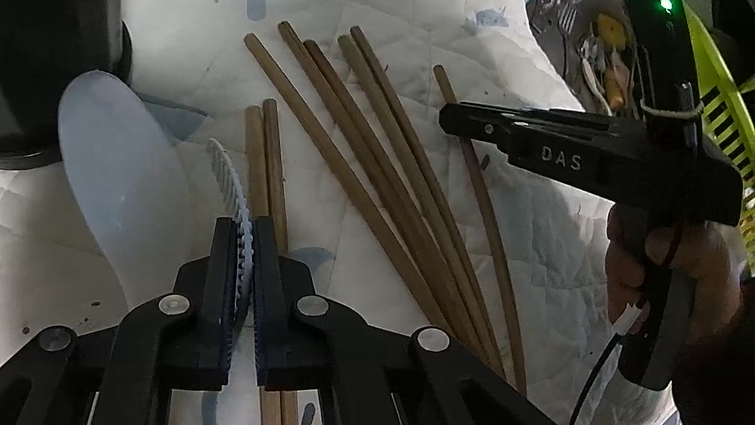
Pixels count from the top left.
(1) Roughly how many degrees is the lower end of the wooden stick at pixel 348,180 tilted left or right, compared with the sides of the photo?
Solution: 34° right.
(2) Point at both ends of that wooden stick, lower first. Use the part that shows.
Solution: 442,327 and 247,34
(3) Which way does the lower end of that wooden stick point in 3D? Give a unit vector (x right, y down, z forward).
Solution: [0.56, 0.83, -0.02]
